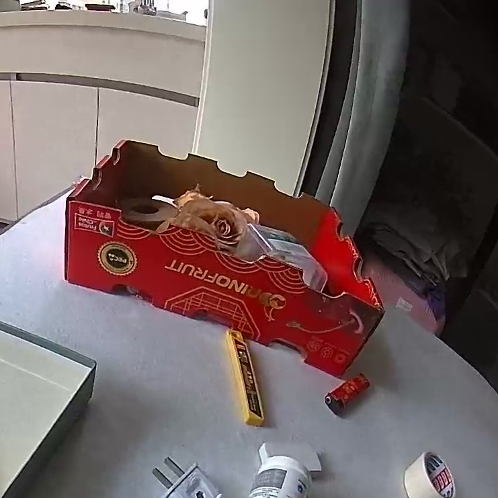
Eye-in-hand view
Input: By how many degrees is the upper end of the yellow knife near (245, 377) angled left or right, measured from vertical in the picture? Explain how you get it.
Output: Ends: upper (231, 329); lower (256, 427)
Result: 14° left
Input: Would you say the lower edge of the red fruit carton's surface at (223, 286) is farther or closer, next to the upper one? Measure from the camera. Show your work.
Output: Normal (right, down, forward): x=0.00, y=0.46, z=-0.89
Result: Farther
